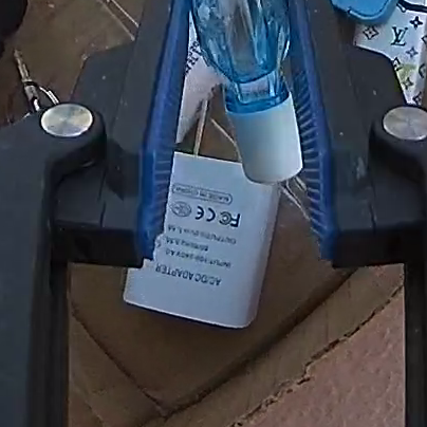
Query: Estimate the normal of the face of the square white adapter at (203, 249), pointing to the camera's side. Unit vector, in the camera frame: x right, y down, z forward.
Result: x=-0.22, y=0.04, z=-0.97
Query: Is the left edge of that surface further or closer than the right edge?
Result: Further
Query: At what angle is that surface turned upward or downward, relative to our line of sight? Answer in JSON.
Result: {"direction": "down", "degrees": 5}
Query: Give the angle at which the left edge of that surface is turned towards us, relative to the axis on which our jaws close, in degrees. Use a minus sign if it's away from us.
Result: -11
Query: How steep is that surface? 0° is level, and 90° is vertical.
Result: 1°
